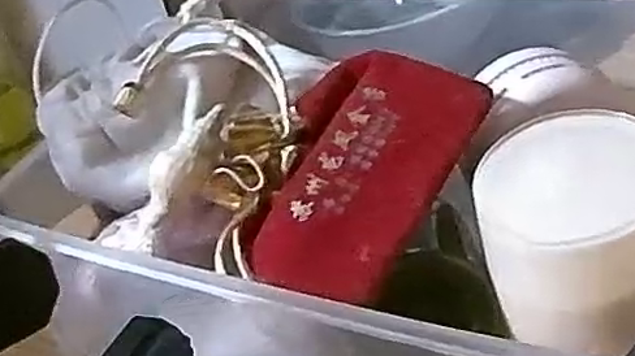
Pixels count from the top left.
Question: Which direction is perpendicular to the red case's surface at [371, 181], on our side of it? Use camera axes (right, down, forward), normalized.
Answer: (-0.30, -0.43, -0.85)

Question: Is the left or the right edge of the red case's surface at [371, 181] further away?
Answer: left

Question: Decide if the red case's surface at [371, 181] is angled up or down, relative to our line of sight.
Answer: up

